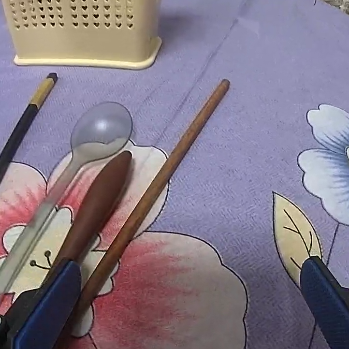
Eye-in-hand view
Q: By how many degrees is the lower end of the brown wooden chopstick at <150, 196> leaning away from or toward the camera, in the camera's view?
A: Toward the camera by 37 degrees
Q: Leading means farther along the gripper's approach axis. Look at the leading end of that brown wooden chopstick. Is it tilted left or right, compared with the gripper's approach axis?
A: Right
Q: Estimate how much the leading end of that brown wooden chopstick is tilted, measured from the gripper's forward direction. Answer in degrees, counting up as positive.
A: 35
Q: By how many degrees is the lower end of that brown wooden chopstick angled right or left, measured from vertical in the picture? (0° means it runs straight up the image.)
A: Left by 33 degrees
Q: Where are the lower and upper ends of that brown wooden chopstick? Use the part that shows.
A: <76, 313> and <228, 80>
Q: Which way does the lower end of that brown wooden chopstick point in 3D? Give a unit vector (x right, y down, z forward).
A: x=-0.44, y=0.69, z=-0.58
